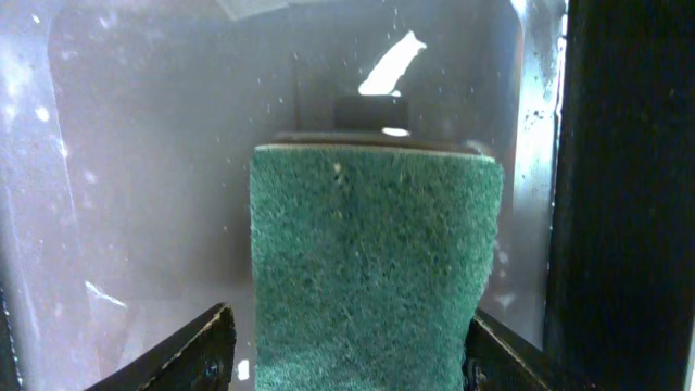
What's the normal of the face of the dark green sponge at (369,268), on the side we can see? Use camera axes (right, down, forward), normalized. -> [-0.05, 0.19, -0.98]
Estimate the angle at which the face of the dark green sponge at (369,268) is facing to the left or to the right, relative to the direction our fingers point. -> 3° to the left
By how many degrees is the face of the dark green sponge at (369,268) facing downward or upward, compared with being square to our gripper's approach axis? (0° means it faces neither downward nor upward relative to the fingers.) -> 14° upward
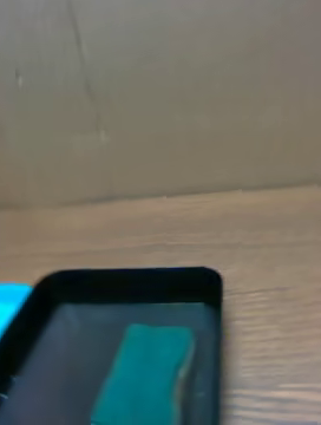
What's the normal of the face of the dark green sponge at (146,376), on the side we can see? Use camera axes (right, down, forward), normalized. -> [-0.10, -0.89, -0.44]
